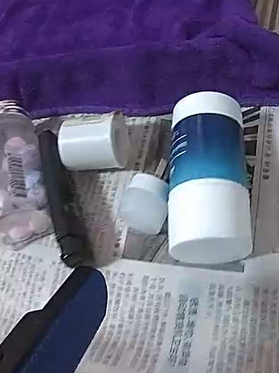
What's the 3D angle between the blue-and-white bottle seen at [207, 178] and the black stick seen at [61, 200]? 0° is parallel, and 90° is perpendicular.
23 degrees.
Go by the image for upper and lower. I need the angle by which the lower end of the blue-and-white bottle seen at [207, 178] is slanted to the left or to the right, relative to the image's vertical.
3 degrees right.
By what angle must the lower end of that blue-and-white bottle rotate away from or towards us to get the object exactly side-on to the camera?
Turn it 28 degrees away from us.
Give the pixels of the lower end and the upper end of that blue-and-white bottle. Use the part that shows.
[213, 265] and [204, 91]
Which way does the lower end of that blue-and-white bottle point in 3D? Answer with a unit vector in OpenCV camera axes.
x=-0.04, y=0.90, z=-0.42
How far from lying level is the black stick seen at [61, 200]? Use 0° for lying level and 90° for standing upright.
1 degree.
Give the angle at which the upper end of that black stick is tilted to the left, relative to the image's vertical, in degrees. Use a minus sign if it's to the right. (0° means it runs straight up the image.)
15
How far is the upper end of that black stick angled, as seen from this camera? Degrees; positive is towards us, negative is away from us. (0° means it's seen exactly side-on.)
-35
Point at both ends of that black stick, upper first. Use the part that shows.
[45, 129] and [82, 269]
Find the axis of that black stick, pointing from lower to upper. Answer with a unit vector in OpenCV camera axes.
x=-0.33, y=-0.79, z=0.52
